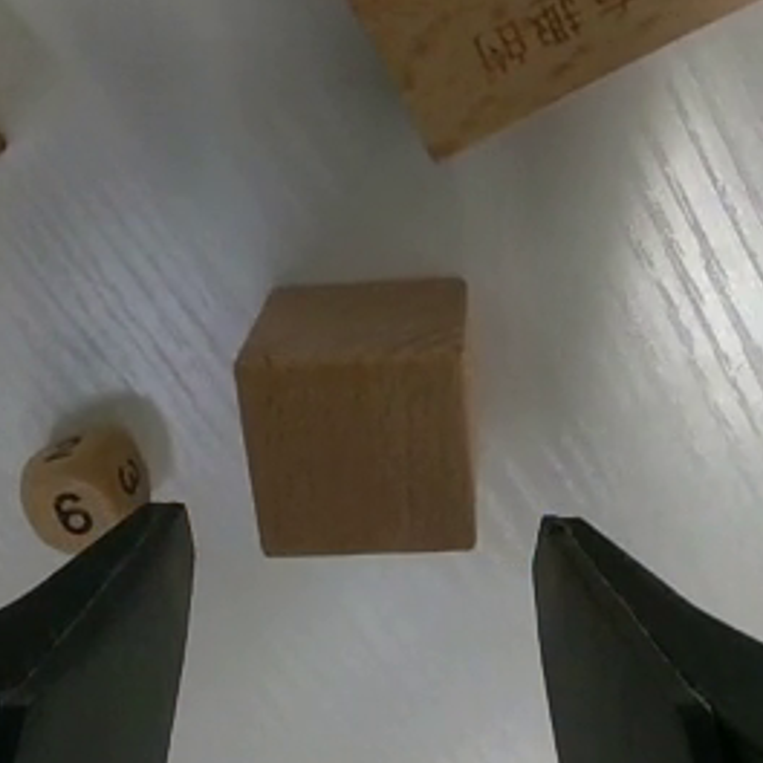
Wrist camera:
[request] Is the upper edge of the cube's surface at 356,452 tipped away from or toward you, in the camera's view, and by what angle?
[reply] Toward by 27 degrees
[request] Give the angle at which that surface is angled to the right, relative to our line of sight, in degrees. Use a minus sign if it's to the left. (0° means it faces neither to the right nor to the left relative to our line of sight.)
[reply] -7
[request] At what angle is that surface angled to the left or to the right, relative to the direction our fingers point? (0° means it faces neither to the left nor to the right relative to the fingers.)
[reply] Left by 7 degrees
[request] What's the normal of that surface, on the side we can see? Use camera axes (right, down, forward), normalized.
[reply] [-0.09, 0.39, -0.92]
